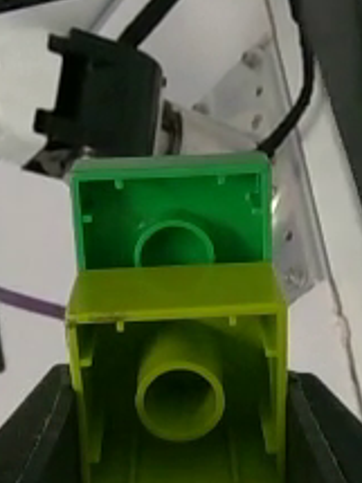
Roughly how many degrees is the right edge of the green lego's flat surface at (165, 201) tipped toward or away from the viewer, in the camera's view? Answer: Toward by 3°.
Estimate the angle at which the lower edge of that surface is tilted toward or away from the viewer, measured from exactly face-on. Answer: Away by 16°.
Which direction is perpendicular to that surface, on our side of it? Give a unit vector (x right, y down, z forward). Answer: [-0.03, 0.33, -0.95]
